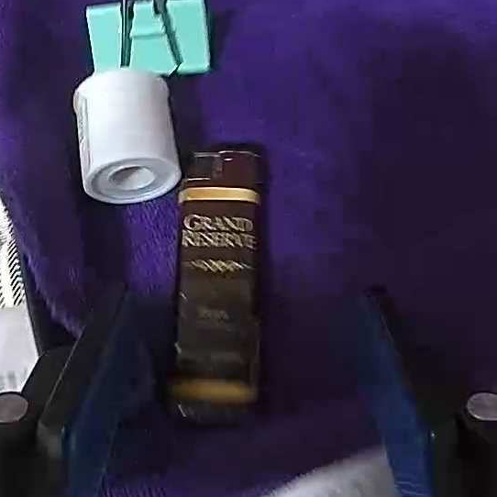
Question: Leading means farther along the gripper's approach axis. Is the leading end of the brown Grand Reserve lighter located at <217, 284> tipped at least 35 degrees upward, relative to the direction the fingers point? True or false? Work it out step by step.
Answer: Ends: upper <219, 144>; lower <217, 424>
Axis, lower to upper (right, down, forward): (-0.01, -0.93, 0.36)
Fingers: (-0.02, -0.42, 0.91)
Result: True

